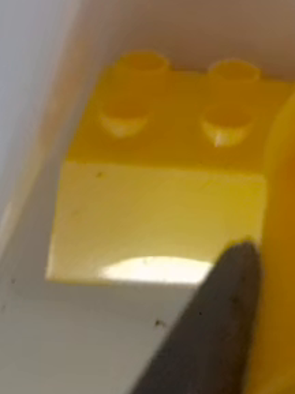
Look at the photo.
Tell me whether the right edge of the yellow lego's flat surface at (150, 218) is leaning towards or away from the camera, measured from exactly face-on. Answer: Towards
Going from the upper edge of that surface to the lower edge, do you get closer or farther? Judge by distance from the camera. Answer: Farther
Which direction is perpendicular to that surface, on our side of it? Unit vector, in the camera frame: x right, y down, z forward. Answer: [-0.17, 0.50, -0.85]
